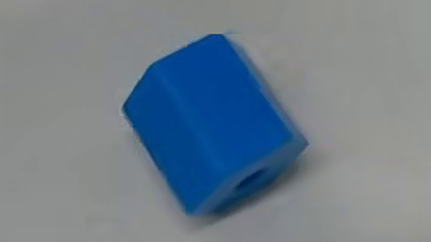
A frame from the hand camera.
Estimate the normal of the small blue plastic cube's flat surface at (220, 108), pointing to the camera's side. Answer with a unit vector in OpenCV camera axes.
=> x=0.07, y=-0.40, z=-0.92
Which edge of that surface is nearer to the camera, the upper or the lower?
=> Lower.
